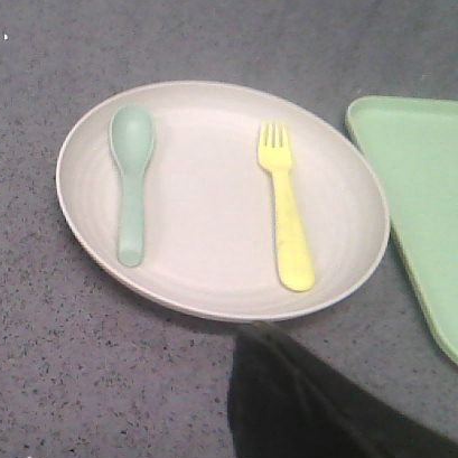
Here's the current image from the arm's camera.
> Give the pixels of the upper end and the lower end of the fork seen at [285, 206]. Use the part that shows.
[268, 121] and [302, 291]
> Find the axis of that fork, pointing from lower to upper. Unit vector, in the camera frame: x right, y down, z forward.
[-0.07, -0.75, 0.65]
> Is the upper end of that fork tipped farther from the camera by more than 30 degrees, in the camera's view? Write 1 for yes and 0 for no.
1
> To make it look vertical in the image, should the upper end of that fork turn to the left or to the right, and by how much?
turn it to the right by 11 degrees
